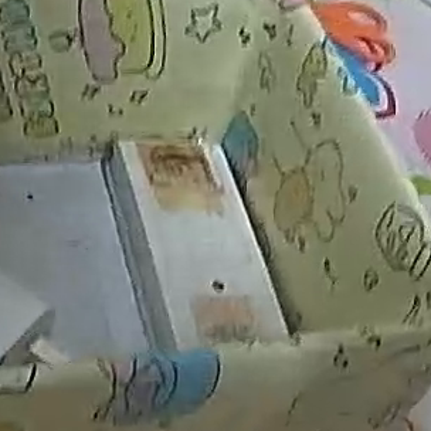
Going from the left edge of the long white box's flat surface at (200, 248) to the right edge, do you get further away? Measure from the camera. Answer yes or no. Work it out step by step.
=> Normal (right, down, forward): x=0.34, y=-0.63, z=-0.70
Result: yes
